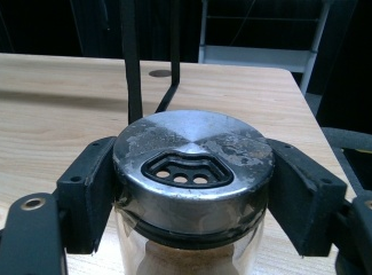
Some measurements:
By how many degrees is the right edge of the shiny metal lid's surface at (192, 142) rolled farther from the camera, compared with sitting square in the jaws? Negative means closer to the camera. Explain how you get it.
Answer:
Normal (right, down, forward): (0.05, -0.85, -0.52)
Line between the fingertips: (1.00, 0.01, 0.08)
Result: 0
